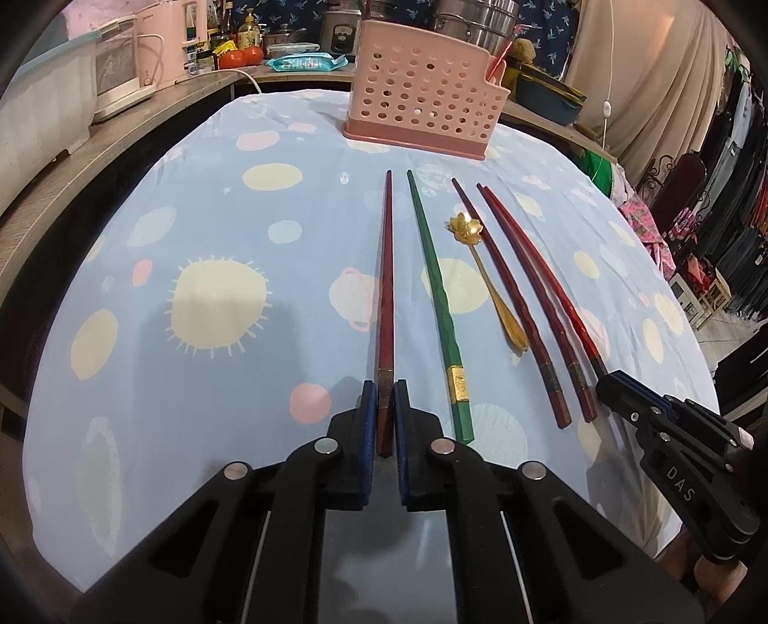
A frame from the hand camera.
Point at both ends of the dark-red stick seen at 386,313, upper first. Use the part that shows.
388,170 and 384,456
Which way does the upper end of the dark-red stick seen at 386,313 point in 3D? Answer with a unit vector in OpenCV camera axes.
[0.02, -0.80, 0.61]
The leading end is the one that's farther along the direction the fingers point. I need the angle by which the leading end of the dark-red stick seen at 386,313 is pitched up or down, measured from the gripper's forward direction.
37° up
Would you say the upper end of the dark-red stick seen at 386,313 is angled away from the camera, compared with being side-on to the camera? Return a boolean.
true
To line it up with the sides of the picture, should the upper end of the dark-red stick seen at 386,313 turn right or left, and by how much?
turn it 1° left
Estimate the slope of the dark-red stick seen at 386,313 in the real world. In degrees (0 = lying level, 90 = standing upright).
2°
